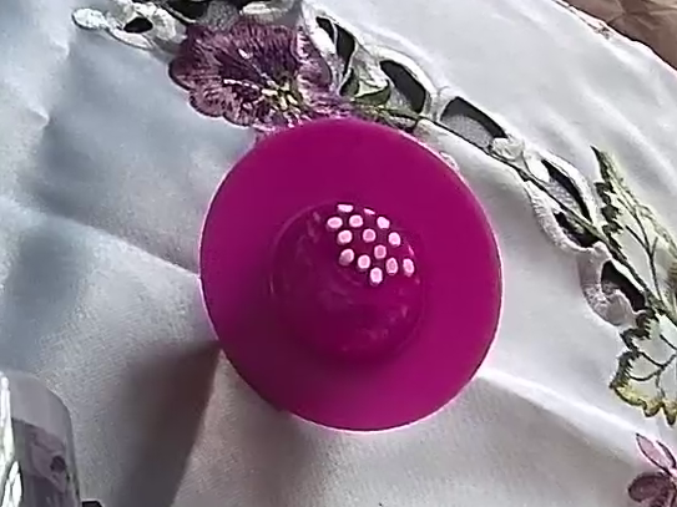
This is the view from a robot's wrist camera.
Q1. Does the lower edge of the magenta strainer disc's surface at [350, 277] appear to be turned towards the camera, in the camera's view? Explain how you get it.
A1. Normal (right, down, forward): (-0.18, 0.23, -0.96)
Result: No

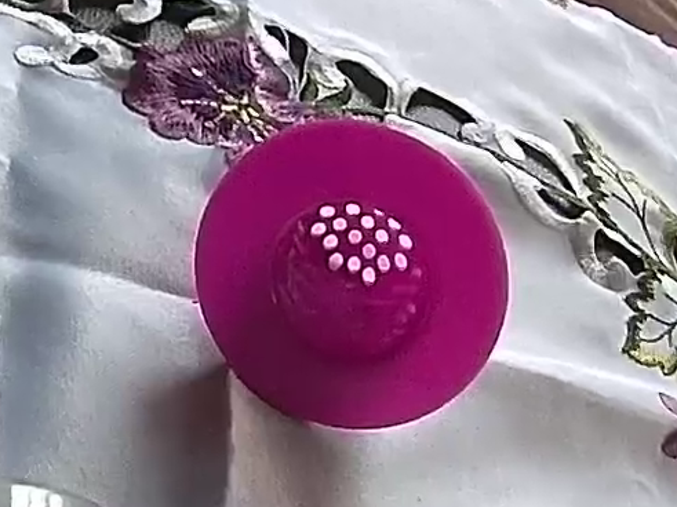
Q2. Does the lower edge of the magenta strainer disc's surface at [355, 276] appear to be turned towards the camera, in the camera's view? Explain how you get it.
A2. Normal (right, down, forward): (-0.08, 0.23, -0.97)
Result: No

